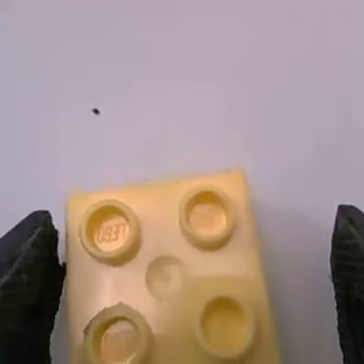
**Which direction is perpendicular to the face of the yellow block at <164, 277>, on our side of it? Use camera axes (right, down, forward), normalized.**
(0.00, -0.27, -0.96)

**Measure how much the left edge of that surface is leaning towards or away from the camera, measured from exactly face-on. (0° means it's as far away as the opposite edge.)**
Away from the camera by 2 degrees.

